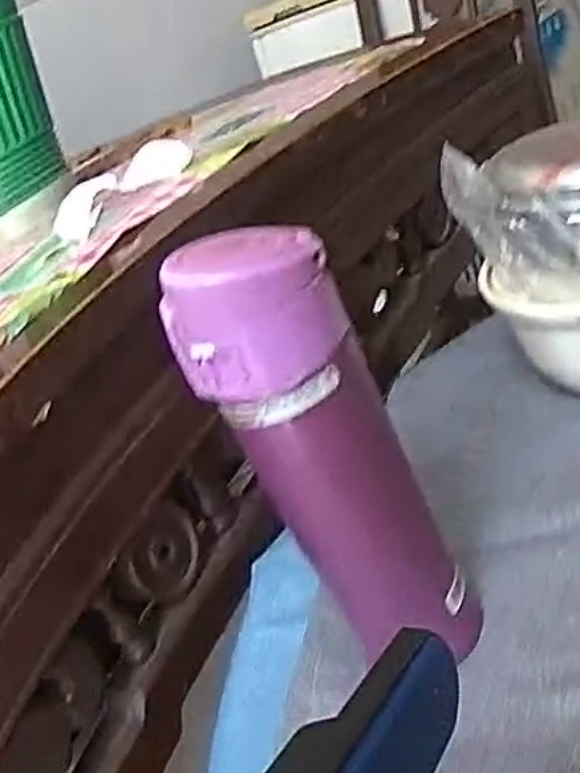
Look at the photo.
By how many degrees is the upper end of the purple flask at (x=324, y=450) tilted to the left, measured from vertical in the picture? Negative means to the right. 28
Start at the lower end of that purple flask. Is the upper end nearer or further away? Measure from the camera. Nearer
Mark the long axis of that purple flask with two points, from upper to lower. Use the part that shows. (x=220, y=225) and (x=451, y=665)
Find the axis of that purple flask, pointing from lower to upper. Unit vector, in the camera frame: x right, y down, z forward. x=-0.42, y=-0.79, z=-0.44
